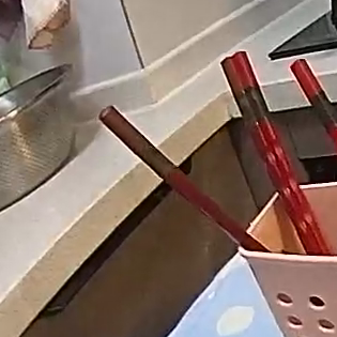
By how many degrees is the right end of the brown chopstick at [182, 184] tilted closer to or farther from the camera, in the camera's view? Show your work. Ends: right [265, 257]; left [102, 109]
Axis, left to right (right, down, forward): x=0.72, y=0.62, z=0.30
Result: 20° farther.
